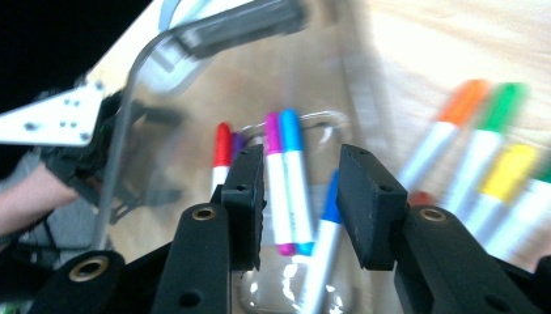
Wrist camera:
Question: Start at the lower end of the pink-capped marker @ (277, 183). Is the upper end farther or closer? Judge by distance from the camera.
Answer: farther

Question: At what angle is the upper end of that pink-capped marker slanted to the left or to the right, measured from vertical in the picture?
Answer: left by 6°

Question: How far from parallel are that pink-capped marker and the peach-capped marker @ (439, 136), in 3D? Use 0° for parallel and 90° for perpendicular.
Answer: 46°

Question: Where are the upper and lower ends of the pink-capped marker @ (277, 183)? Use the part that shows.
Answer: (270, 113) and (284, 256)

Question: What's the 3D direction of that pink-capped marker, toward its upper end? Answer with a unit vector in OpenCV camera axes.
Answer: [-0.09, -0.93, 0.35]

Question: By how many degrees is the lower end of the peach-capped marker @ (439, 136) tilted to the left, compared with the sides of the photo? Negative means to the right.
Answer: 37

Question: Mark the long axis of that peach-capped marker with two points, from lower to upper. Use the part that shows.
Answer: (402, 186) and (482, 79)

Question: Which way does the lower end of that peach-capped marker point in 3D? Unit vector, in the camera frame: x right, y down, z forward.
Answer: [-0.61, 0.79, -0.04]

